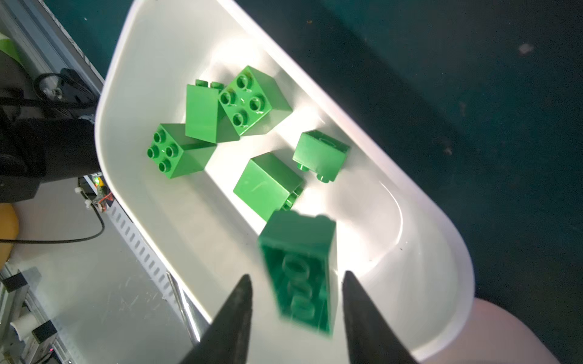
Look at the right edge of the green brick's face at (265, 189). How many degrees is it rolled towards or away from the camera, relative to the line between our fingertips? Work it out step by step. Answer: Normal (right, down, forward): x=-0.36, y=0.28, z=-0.89
Line between the fingertips: x=1.00, y=0.00, z=0.00
Result: Towards by 21 degrees
